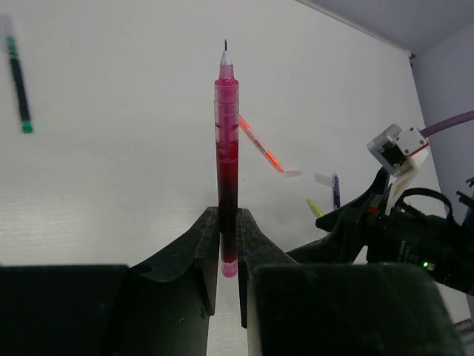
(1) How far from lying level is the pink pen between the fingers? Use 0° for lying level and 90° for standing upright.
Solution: 42°
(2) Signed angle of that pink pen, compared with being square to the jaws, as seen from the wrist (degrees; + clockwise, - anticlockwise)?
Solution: 1
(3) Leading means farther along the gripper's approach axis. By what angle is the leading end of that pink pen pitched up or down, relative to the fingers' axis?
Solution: up by 72°
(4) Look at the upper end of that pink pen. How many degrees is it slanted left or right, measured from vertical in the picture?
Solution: 0°
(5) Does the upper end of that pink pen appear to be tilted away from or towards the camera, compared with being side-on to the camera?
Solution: towards
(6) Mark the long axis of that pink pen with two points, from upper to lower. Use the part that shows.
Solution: (226, 40) and (227, 277)
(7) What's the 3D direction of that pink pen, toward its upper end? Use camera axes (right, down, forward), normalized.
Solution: (0.01, -0.85, -0.53)
